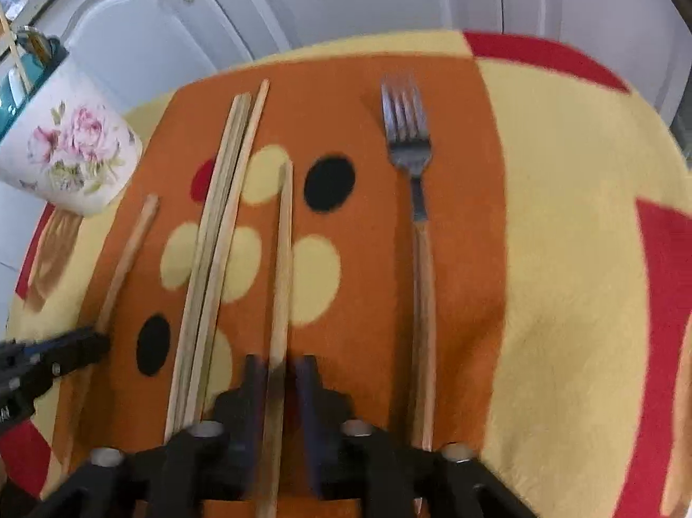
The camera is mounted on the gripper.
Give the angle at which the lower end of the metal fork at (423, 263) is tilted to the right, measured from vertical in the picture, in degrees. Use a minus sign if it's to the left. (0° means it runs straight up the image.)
3
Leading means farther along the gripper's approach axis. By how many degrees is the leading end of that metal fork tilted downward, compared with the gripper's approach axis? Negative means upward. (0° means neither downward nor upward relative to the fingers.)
-56
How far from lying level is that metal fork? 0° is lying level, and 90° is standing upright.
1°.
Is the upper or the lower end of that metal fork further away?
Upper.
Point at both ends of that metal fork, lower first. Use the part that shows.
(416, 449) and (395, 79)
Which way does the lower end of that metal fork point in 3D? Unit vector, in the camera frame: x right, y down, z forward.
[-0.04, 0.91, -0.42]
